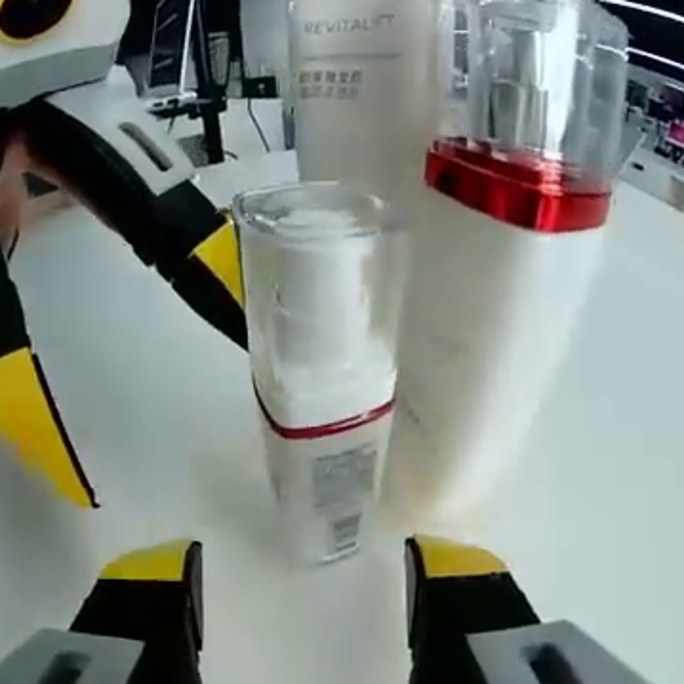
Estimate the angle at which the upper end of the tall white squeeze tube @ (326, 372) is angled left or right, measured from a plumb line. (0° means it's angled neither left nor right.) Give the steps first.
Ends: upper (317, 183); lower (331, 562)
Axis, lower to upper (right, down, forward): [-0.01, -0.82, -0.58]
Up: [0.01, -0.79, -0.62]
Result: 1° left
